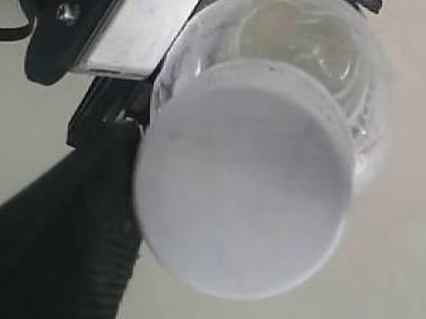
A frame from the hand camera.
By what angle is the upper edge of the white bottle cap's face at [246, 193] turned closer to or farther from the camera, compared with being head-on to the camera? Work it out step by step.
Normal (right, down, forward): x=-0.19, y=0.30, z=-0.94
Result: closer by 20°
